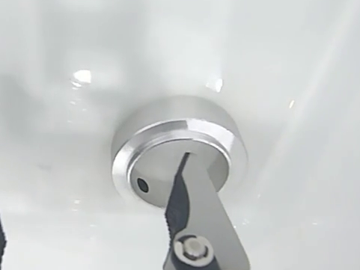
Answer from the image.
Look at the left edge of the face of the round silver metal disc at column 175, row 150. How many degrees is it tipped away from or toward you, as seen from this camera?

Toward me by 5°.

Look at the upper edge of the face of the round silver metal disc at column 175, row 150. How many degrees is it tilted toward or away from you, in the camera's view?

Toward me by 41°.

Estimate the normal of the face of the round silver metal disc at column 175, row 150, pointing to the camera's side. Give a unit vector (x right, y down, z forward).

x=0.07, y=0.63, z=-0.78

